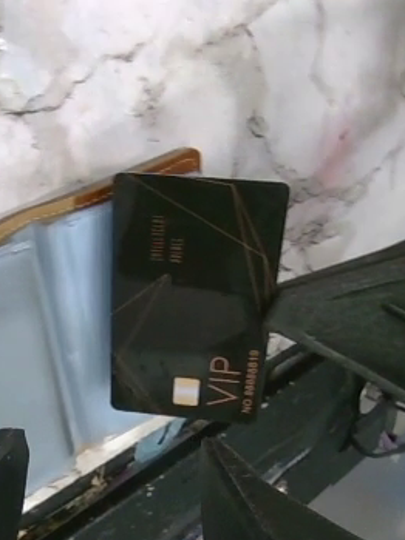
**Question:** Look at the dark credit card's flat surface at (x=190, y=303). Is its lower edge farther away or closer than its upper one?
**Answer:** farther away

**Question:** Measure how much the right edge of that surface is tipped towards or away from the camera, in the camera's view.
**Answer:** towards by 8 deg

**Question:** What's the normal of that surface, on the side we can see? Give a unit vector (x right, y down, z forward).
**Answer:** (-0.11, 0.30, -0.95)

